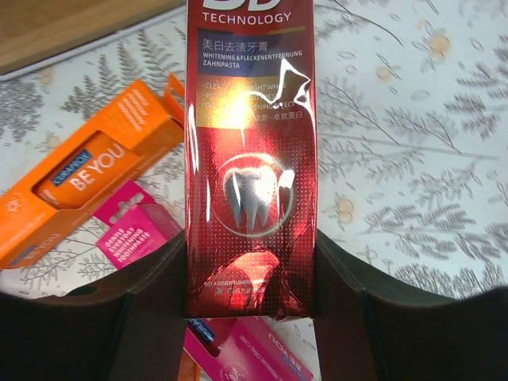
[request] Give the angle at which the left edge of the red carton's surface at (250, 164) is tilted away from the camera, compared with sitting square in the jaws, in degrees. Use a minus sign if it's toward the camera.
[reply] -1
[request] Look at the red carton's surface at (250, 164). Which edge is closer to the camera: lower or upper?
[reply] the lower edge
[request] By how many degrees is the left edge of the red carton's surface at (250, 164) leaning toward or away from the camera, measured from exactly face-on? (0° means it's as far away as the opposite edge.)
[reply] 0 degrees
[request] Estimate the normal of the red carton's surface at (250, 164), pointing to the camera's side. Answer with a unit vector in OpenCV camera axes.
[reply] (0.01, -0.12, -0.99)
